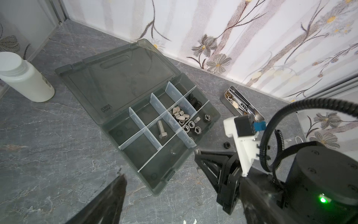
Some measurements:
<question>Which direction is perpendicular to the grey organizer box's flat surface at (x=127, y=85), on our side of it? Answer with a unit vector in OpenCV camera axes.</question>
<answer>x=0.34, y=-0.39, z=-0.86</answer>
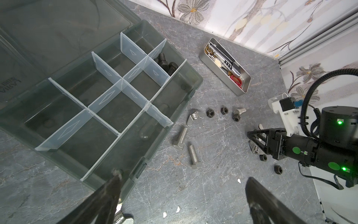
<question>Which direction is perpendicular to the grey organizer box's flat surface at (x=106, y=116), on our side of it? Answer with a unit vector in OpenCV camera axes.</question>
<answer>x=0.41, y=-0.26, z=-0.87</answer>
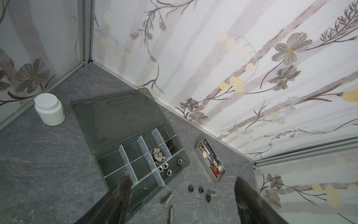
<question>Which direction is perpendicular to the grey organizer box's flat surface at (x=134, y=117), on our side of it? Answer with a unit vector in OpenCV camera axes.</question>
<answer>x=0.52, y=-0.45, z=-0.72</answer>
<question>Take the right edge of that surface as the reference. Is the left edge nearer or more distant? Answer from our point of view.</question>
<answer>Nearer.</answer>
